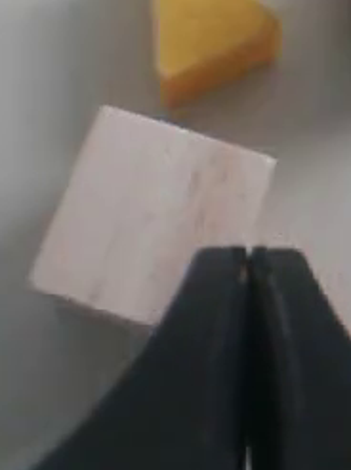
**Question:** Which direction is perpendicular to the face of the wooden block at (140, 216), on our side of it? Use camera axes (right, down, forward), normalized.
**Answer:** [-0.05, -0.19, -0.98]

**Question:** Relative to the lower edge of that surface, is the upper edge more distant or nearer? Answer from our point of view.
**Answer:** More distant

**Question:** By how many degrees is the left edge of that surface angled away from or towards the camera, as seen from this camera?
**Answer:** 5° away

